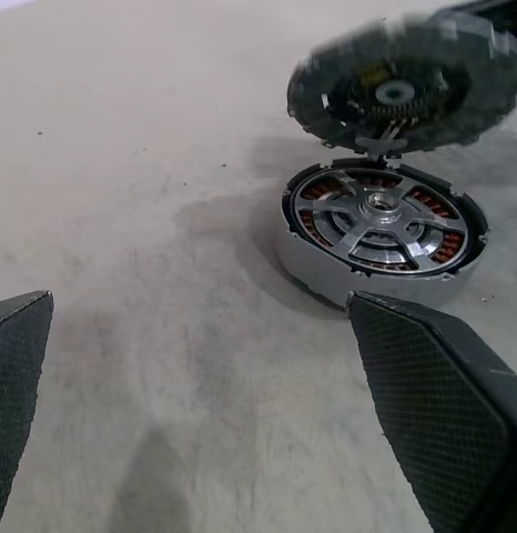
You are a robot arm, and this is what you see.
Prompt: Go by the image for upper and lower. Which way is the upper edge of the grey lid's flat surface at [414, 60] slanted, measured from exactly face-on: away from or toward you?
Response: toward

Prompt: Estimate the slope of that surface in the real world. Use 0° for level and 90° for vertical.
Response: 67°

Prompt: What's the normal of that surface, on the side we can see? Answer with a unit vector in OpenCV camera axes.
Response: [-0.18, 0.91, -0.37]

